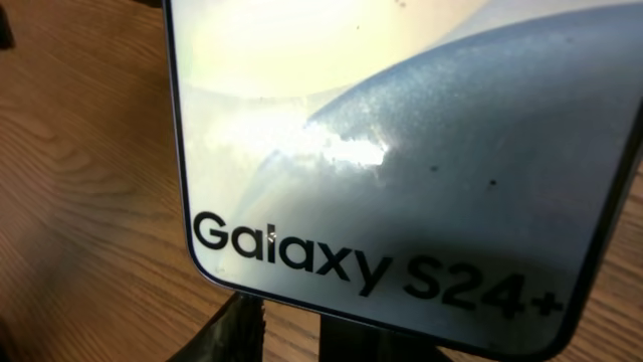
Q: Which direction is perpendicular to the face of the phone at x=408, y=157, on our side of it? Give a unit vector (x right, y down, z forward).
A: [-0.30, 0.28, -0.91]
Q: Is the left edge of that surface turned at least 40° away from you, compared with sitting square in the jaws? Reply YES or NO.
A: NO
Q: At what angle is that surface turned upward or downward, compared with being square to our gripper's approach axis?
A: upward by 7°
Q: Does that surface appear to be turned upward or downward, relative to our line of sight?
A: downward
